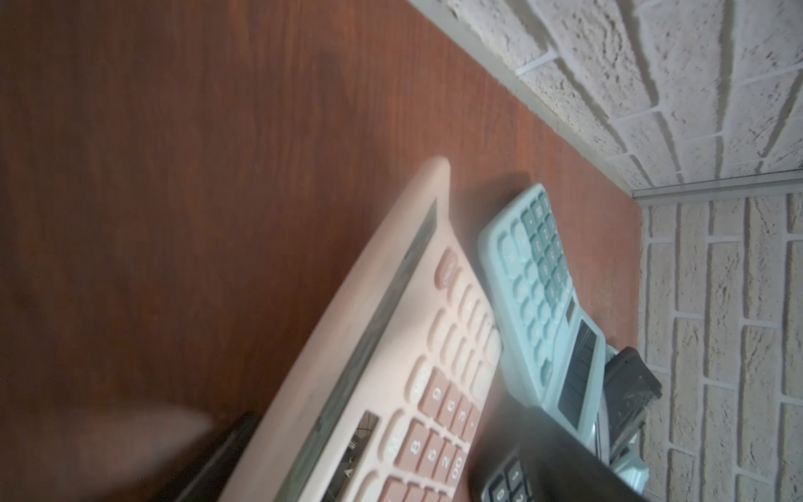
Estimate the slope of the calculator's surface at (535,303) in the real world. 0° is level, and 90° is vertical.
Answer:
8 deg
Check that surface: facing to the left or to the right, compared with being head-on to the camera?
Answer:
right
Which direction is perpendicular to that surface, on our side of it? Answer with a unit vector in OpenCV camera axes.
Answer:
[0.66, -0.13, -0.74]
